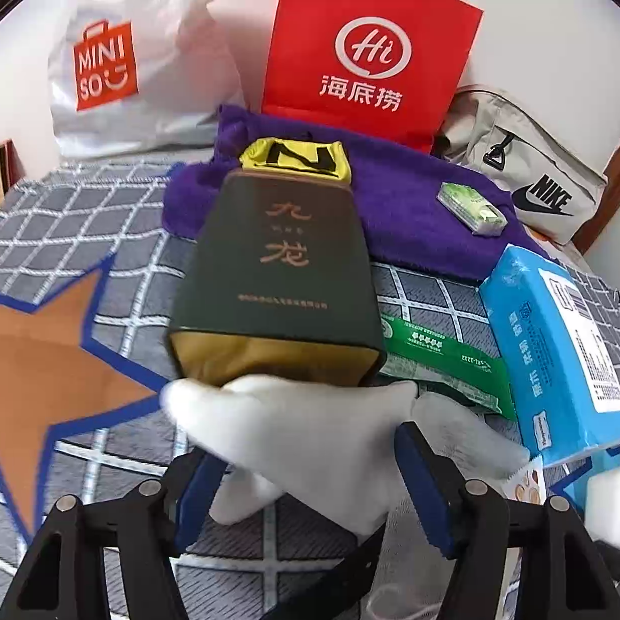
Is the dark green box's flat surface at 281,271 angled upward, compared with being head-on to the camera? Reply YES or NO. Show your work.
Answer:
Normal (right, down, forward): [0.18, -0.62, -0.76]
Result: YES
